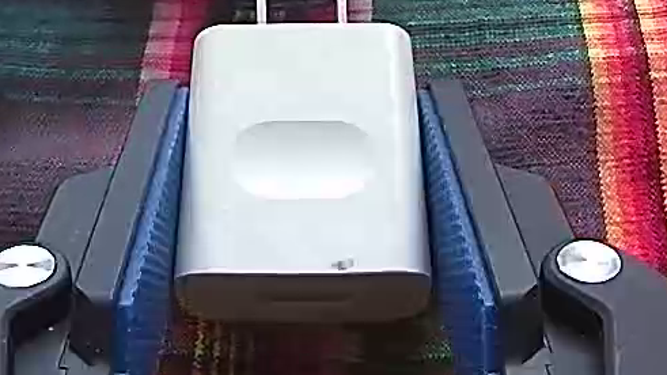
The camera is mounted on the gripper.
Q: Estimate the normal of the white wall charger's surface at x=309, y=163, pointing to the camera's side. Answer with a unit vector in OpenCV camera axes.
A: [-0.01, -0.40, -0.91]
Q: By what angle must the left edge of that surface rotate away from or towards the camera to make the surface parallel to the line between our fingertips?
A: turn it towards the camera by 3°
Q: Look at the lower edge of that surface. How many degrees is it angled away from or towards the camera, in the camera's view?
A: towards the camera by 25°
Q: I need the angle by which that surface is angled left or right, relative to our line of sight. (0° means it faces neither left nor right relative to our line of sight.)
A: left by 2°
